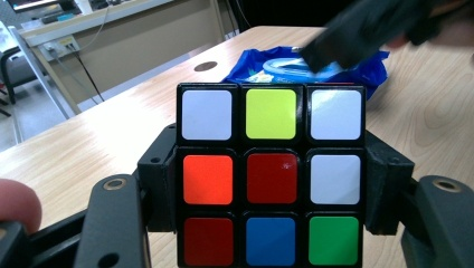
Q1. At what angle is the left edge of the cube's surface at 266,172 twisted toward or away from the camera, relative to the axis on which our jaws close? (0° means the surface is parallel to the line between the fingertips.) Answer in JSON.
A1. {"direction": "away", "degrees": 3}

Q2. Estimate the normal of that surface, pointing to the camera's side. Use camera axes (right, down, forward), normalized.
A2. (-0.05, -0.02, -1.00)

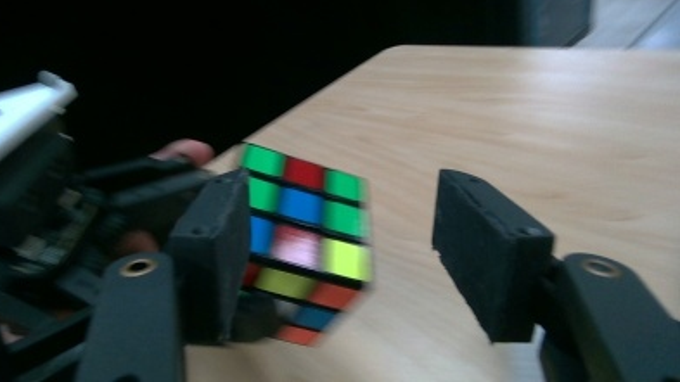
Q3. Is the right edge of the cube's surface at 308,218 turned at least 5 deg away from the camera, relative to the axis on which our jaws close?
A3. yes

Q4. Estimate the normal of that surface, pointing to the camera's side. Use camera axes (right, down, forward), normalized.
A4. (0.31, -0.64, -0.71)

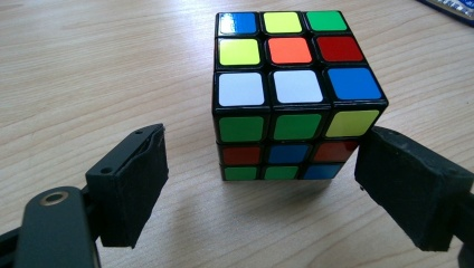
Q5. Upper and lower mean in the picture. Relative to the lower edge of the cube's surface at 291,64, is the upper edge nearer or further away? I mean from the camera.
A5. further away

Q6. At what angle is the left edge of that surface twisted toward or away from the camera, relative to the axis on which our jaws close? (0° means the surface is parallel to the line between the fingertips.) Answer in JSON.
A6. {"direction": "none", "degrees": 0}

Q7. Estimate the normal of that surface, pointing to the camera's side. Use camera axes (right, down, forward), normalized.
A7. (0.00, -0.49, -0.87)

